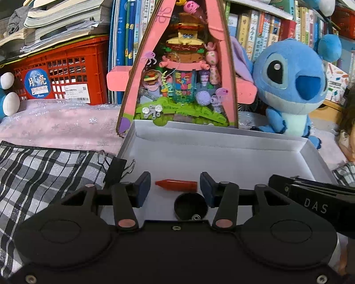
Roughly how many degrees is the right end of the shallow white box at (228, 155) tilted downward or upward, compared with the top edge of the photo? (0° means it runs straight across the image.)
4 deg down

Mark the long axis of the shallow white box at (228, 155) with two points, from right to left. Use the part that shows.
(335, 160) and (119, 145)

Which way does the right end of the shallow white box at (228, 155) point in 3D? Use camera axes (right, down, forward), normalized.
x=1.00, y=0.09, z=0.03

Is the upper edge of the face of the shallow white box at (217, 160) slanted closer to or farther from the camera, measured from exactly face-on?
farther

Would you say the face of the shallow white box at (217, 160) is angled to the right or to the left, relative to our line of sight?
right

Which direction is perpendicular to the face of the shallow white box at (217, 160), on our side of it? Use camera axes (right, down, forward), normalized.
x=0.09, y=-0.74, z=-0.67

